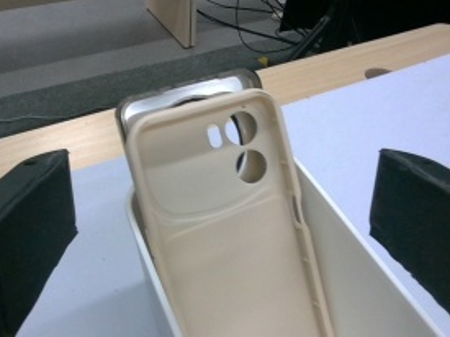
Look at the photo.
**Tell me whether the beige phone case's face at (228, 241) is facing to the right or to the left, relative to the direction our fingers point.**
Right

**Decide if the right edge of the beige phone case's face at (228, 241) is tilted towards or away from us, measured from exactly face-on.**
Away

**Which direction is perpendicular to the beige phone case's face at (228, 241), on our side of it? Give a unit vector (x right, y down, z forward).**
[0.41, 0.05, -0.91]

